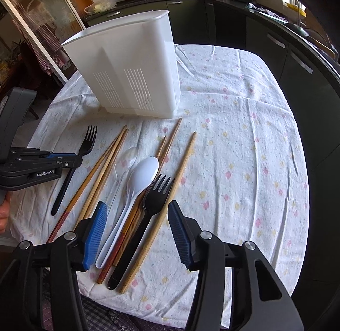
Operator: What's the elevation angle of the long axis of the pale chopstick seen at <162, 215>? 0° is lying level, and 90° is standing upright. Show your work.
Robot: Ends: upper <195, 131>; lower <120, 293>
Axis, lower to upper (right, down, forward): (0.37, -0.86, 0.35)
Up: (-0.10, -0.41, -0.91)
Result: 0 degrees
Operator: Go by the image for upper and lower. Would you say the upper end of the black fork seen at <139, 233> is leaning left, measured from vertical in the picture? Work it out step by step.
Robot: Ends: upper <165, 175>; lower <109, 289>
Result: no
